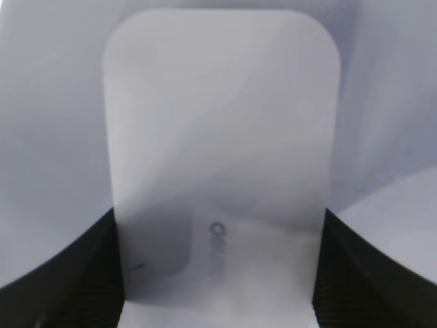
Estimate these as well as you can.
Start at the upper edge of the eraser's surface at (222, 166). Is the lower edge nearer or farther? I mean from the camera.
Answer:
farther
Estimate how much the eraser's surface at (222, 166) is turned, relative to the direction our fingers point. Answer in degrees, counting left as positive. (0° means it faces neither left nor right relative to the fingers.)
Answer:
3
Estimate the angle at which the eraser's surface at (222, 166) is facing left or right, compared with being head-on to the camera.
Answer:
left by 1°
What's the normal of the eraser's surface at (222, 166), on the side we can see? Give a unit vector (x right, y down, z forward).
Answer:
[-0.03, 0.34, -0.94]
